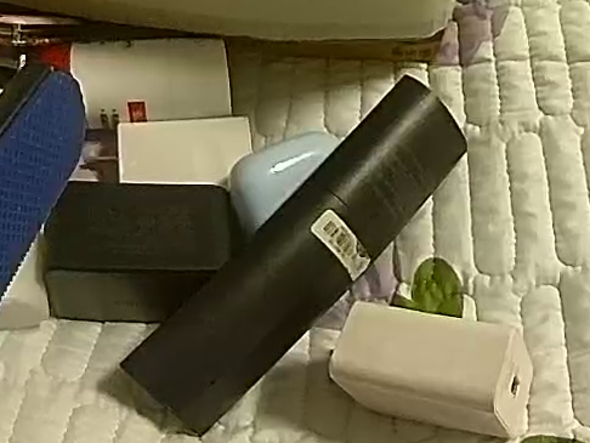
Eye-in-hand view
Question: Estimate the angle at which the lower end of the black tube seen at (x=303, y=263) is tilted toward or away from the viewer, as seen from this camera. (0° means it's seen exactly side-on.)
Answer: toward the viewer by 15°

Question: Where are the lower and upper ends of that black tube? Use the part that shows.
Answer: (x=151, y=411) and (x=448, y=103)

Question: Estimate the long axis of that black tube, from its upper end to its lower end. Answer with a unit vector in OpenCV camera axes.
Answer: (-0.66, 0.70, -0.28)

